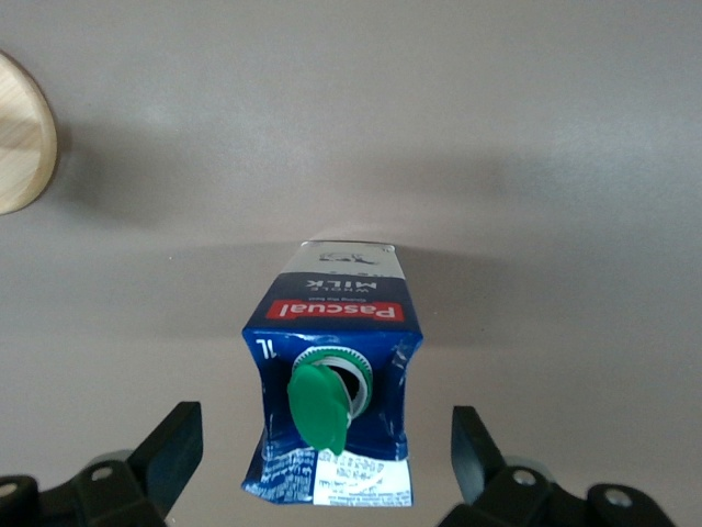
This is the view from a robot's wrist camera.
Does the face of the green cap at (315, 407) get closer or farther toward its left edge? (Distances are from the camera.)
farther

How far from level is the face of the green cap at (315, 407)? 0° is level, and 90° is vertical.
34 degrees

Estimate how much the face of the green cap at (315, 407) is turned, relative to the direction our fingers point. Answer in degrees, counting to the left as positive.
34

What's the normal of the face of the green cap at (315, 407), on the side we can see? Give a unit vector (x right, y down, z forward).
[-0.56, 0.07, -0.83]

